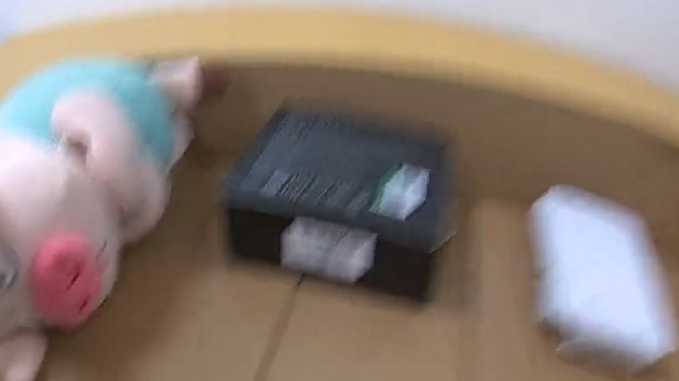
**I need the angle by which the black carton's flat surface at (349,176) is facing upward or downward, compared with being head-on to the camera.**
56° up

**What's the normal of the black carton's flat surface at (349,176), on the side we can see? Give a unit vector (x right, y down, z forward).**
(0.08, -0.81, -0.58)

